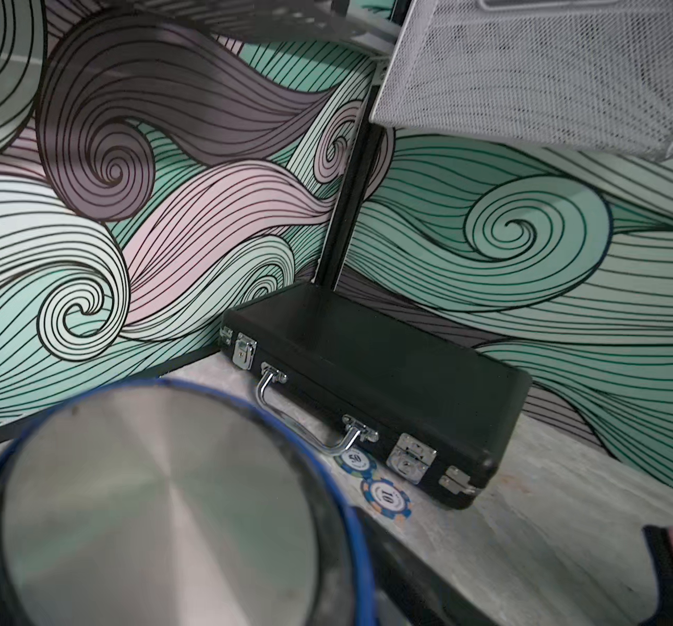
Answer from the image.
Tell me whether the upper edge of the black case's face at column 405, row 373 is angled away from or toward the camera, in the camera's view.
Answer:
Away from the camera
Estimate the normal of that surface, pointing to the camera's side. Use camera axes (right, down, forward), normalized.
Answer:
(0.27, -0.87, -0.40)
